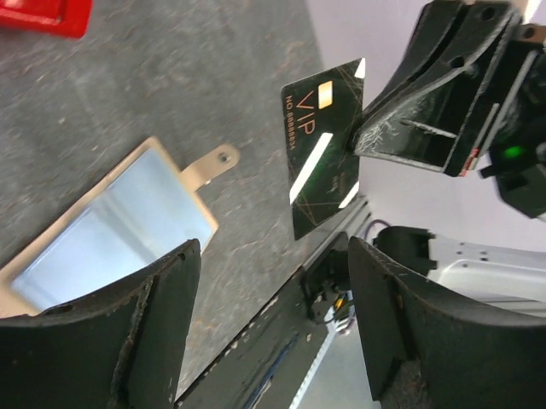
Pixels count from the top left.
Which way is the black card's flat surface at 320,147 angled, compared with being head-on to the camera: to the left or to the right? To the right
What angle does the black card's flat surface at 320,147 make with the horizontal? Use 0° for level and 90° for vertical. 36°
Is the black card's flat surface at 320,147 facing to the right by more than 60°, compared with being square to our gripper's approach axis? No
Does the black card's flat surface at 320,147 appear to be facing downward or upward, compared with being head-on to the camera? Downward
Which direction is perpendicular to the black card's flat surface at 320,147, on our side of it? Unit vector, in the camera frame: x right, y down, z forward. [0.63, 0.37, -0.68]
